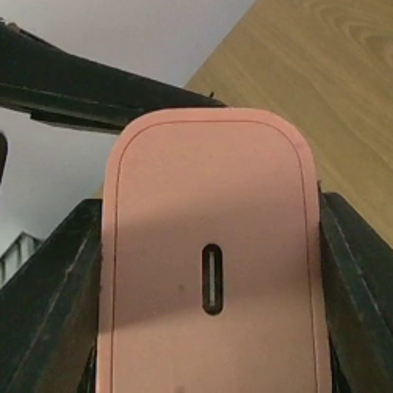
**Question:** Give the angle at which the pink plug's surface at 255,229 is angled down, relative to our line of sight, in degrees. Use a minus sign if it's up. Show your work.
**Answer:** Normal (right, down, forward): x=-0.01, y=-0.07, z=-1.00
Result: -2

